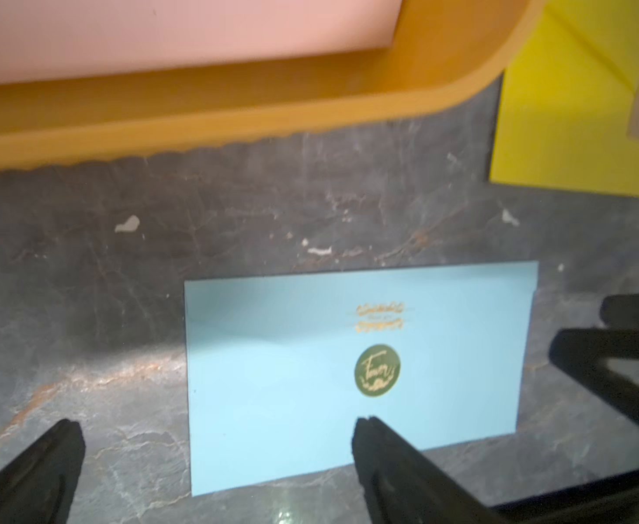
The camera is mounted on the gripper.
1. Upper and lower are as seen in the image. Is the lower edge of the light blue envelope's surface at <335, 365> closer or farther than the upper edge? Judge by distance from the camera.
Farther.
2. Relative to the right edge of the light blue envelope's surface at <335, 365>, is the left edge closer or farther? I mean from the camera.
Closer.
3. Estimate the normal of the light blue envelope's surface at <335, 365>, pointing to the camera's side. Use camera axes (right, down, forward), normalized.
(0.50, 0.13, -0.85)
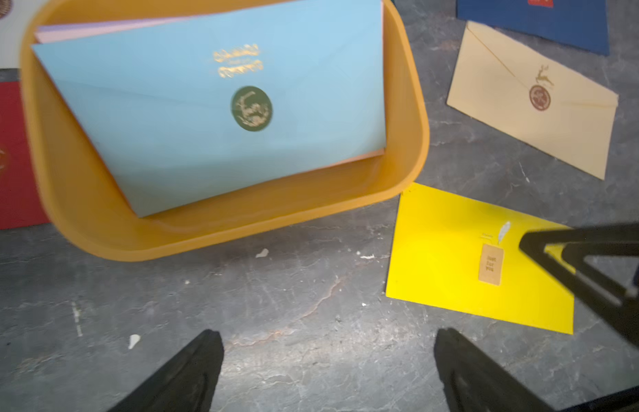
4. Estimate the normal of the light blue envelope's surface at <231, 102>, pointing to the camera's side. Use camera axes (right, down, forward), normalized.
(0.24, 0.43, -0.87)
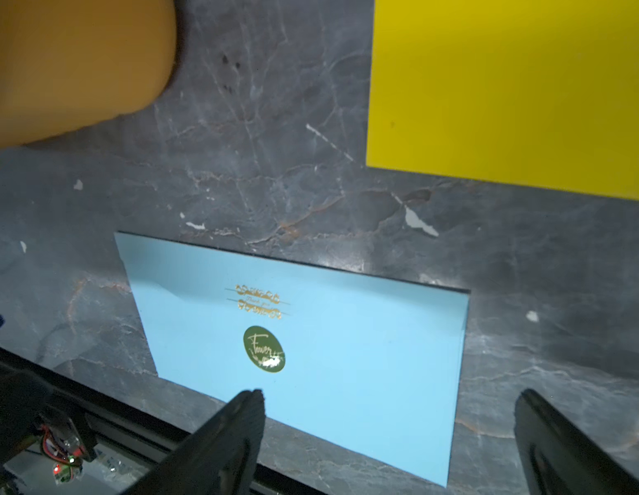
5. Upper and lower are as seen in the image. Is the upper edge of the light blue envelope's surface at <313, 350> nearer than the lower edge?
Yes.
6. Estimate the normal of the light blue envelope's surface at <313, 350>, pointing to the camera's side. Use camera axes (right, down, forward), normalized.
(-0.53, 0.32, -0.78)
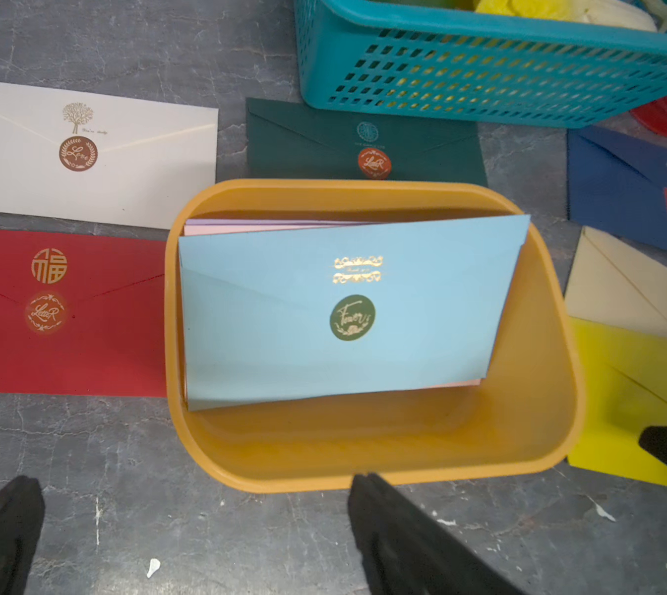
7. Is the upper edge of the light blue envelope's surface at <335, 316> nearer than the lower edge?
Yes.
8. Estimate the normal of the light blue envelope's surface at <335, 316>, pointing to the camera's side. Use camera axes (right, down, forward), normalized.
(0.45, 0.32, -0.84)
